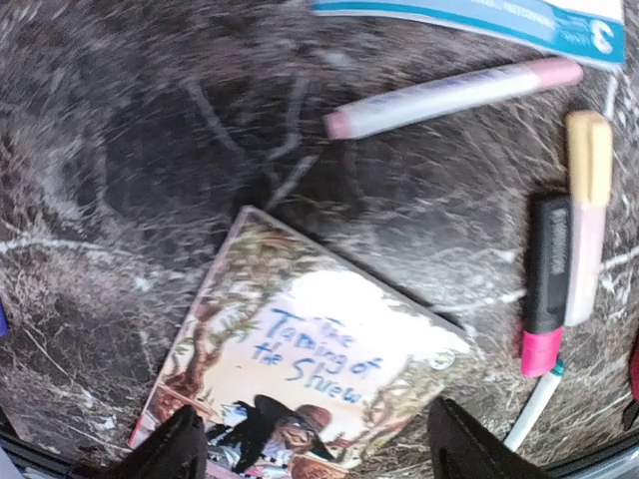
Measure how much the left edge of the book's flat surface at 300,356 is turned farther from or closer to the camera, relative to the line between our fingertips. 2 deg farther from the camera
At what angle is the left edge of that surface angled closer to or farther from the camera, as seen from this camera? 5 deg farther from the camera
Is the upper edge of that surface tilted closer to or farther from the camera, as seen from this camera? closer to the camera
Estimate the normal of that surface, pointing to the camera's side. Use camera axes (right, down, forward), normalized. x=-0.02, y=0.25, z=-0.97
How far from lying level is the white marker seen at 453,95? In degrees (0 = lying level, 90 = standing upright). 0 deg
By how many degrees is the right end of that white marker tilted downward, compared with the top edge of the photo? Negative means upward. -14
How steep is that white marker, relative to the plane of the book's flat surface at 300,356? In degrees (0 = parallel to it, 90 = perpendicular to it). 2 deg
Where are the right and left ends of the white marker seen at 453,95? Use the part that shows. 581,68 and 327,131
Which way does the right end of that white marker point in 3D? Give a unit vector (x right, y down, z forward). x=0.95, y=-0.32, z=-0.06
